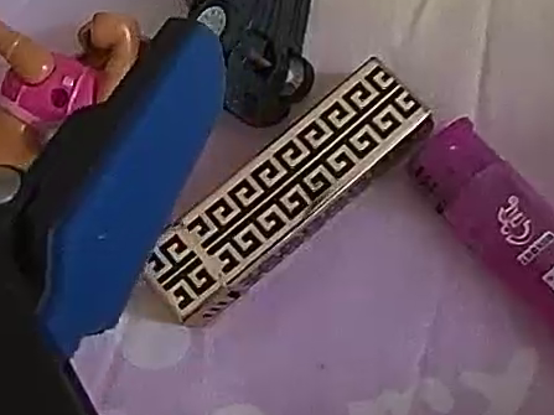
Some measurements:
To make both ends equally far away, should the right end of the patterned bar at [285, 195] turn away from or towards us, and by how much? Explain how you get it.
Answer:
Ends: right [406, 87]; left [163, 299]
Axis, left to right (right, down, forward): (0.74, -0.67, -0.05)
Result: Turn it away from us by 2 deg.
